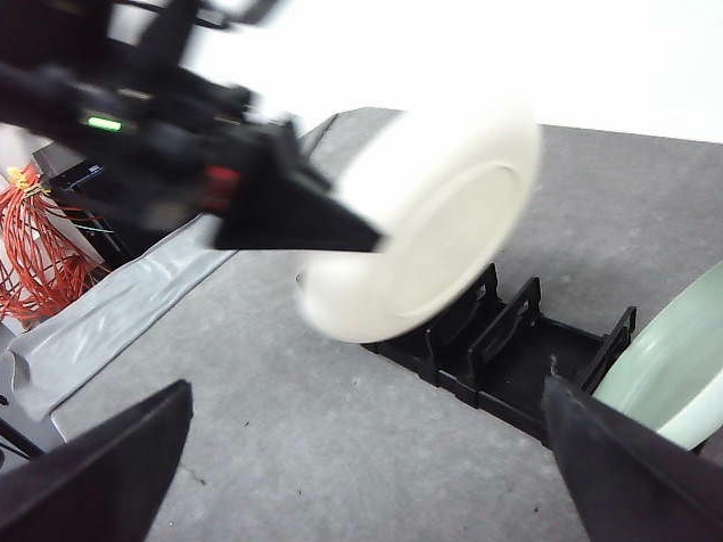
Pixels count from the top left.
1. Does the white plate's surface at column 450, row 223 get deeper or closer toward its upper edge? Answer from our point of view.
Closer
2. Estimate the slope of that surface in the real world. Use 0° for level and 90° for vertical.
74 deg
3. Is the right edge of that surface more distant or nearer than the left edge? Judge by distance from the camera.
More distant
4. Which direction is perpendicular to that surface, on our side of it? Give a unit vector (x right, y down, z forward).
(0.63, 0.56, -0.54)
